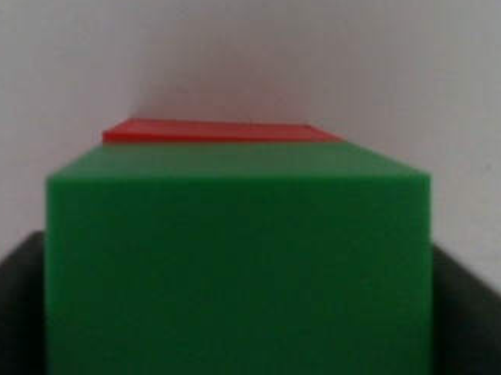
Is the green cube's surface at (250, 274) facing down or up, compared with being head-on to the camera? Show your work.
Normal (right, down, forward): (0.12, 0.10, -0.99)
Result: down
